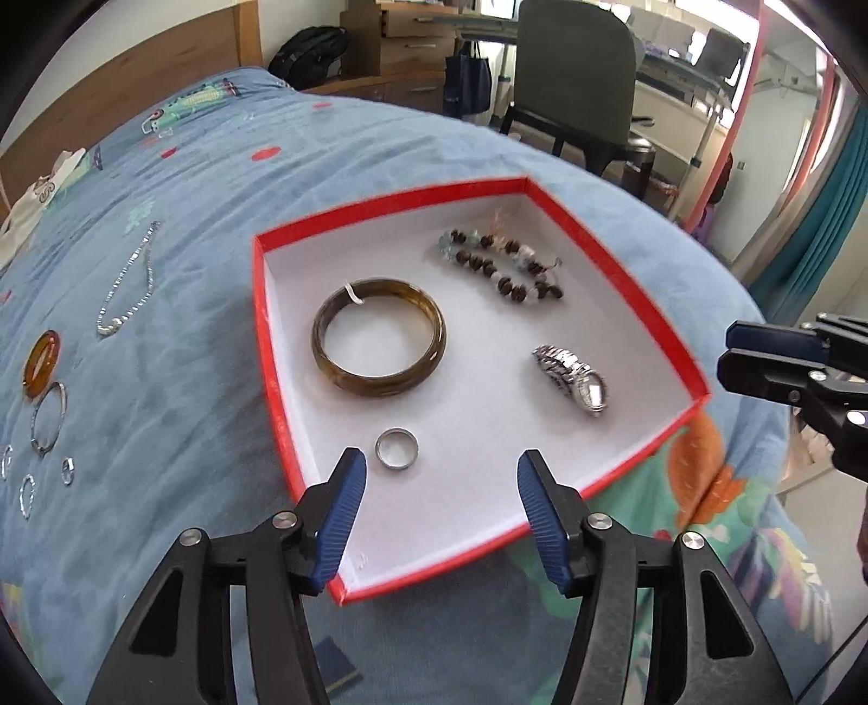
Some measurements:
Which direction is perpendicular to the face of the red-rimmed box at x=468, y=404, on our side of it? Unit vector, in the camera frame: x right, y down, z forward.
(0.05, -0.51, -0.86)
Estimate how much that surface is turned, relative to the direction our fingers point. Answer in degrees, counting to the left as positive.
-4
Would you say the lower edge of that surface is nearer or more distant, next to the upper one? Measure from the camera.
Nearer.
